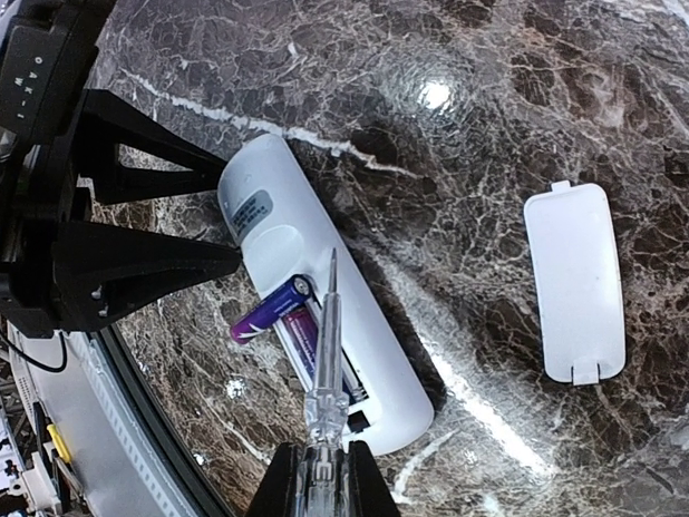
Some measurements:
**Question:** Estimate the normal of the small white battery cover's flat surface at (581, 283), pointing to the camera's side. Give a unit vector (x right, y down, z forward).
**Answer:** x=-0.58, y=0.05, z=-0.82

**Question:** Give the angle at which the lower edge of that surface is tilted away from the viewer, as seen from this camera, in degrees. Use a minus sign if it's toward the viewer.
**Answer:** 6

